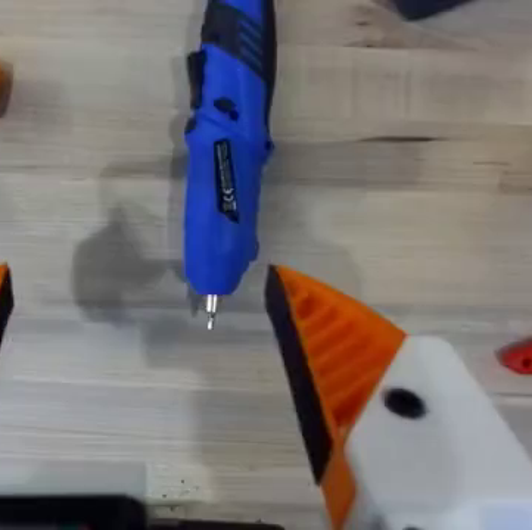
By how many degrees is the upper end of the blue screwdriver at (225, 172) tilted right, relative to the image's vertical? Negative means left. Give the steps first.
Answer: Ends: upper (239, 0); lower (212, 329)
Result: 5
